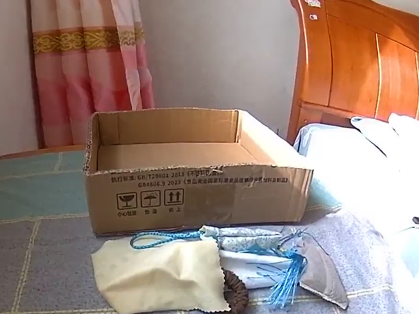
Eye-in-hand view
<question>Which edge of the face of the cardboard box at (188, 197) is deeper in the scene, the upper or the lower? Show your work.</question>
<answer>Normal (right, down, forward): [0.28, 0.40, -0.87]
Result: The lower edge</answer>
